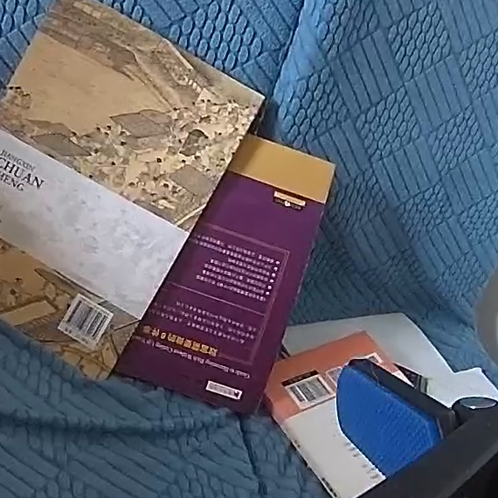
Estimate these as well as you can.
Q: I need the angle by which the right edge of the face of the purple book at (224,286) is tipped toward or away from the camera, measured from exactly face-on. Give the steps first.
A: Normal (right, down, forward): [0.28, 0.00, -0.96]
Result: 14° away.
